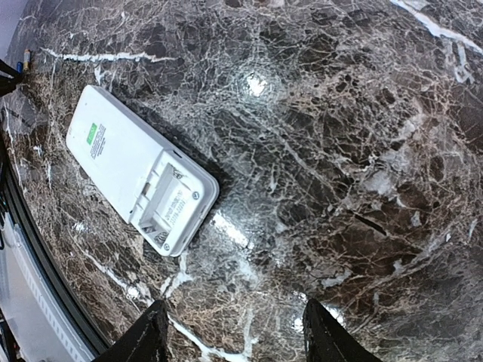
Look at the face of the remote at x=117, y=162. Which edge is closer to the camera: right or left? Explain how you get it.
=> Normal (right, down, forward): [-0.36, 0.02, -0.93]
Result: Right.
